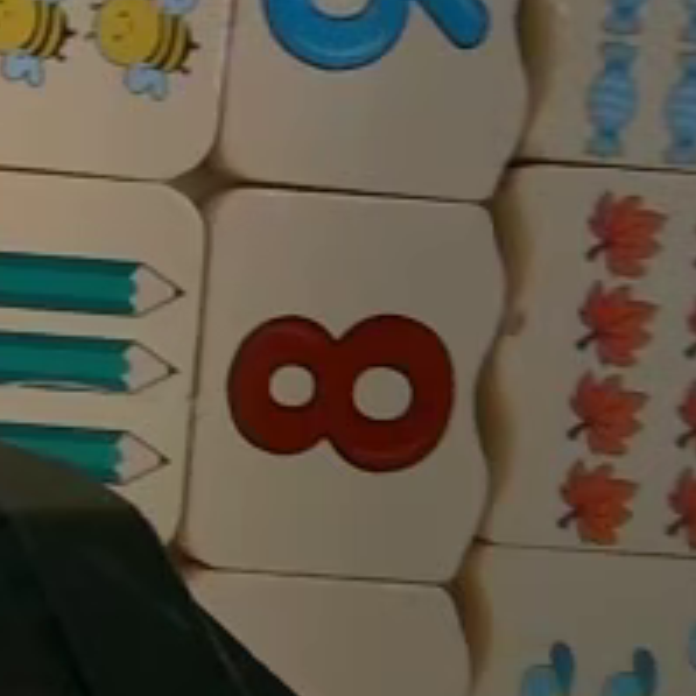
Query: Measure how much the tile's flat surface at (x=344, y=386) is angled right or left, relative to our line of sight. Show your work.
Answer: Normal (right, down, forward): (0.48, 0.05, -0.87)
Result: 29 degrees right
